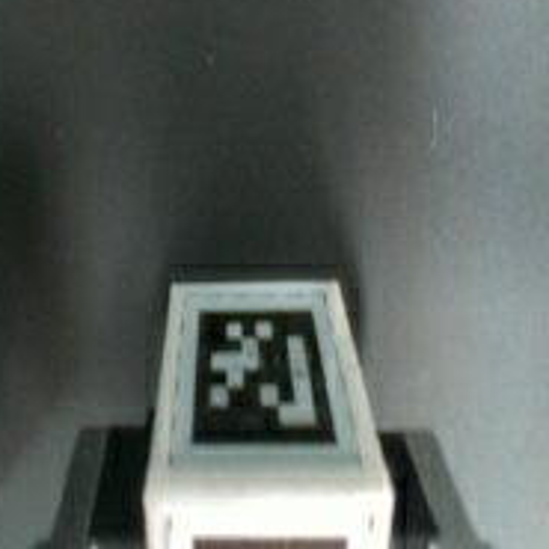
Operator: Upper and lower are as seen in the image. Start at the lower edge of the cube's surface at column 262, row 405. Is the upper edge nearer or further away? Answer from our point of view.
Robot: Further away
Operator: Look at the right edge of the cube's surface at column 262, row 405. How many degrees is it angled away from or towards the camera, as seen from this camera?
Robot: Away by 4 degrees
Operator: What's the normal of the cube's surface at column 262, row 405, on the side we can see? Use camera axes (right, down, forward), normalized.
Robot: (0.06, -0.84, -0.54)
